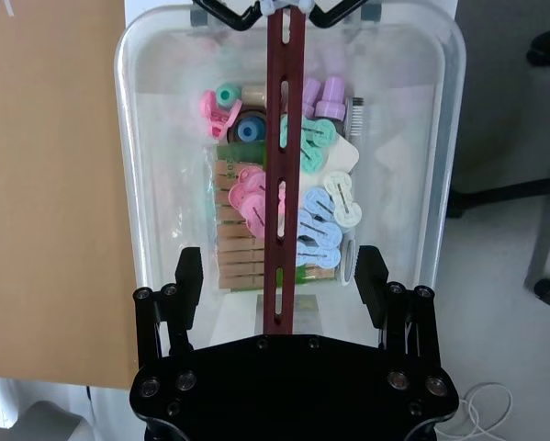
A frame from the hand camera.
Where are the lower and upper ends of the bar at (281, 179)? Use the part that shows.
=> (276, 334) and (286, 7)
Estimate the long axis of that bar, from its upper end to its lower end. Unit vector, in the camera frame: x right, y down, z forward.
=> [-0.02, 0.93, 0.36]
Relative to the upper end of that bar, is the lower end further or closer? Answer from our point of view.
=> Further.
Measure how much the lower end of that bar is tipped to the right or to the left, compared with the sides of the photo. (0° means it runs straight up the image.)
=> Left by 2°.
